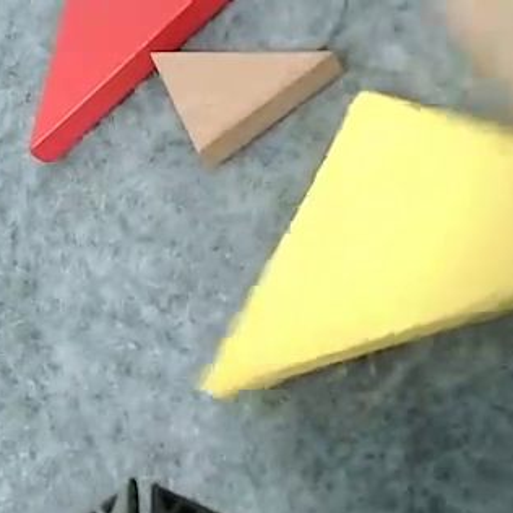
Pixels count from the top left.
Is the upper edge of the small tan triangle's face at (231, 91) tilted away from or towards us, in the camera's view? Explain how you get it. Normal (right, down, forward): [-0.43, -0.26, -0.87]
Result: Away.
